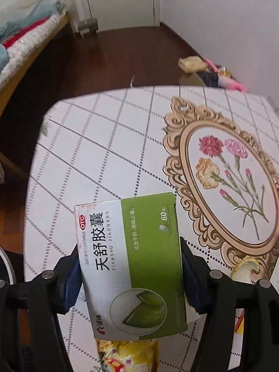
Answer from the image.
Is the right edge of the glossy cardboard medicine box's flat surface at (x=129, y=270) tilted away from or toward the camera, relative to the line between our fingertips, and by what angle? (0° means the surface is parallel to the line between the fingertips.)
toward by 5 degrees

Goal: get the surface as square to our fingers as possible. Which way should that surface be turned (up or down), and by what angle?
turn it down by 30 degrees

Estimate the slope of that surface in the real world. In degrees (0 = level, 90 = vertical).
5 degrees

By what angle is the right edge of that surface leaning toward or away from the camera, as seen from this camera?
toward by 5 degrees

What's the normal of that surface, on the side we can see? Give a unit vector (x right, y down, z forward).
[-0.04, -0.30, -0.95]

